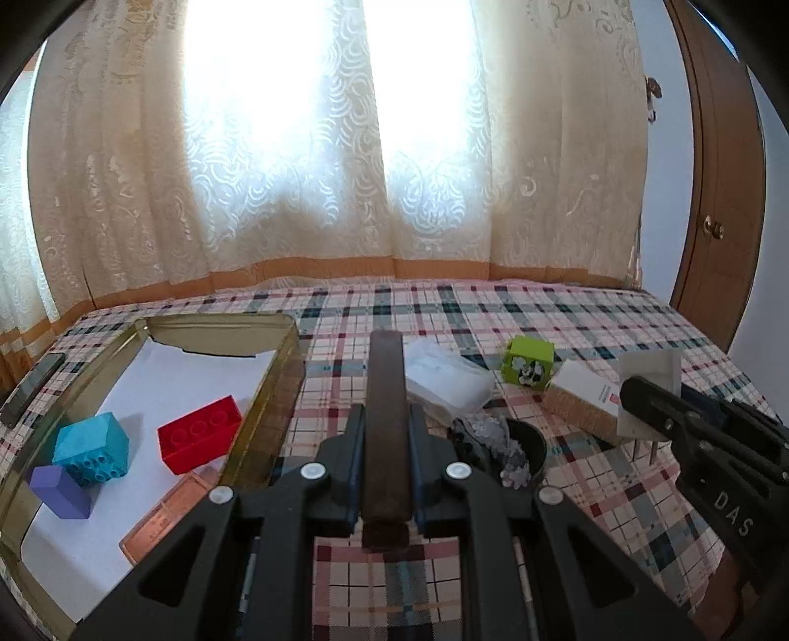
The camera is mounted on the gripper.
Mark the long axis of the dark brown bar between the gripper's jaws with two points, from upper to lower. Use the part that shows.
(387, 330) and (385, 549)
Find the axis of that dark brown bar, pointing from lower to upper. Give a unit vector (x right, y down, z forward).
[-0.02, -0.51, 0.86]
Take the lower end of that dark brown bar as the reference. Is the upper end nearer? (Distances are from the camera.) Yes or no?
no
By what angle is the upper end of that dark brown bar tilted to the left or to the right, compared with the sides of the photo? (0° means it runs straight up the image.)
0°
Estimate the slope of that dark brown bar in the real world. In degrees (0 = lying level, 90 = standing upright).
1°
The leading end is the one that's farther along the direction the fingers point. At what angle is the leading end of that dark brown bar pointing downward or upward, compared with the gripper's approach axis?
up by 18°
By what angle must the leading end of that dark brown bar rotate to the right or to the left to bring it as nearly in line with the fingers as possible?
turn it left by 1°
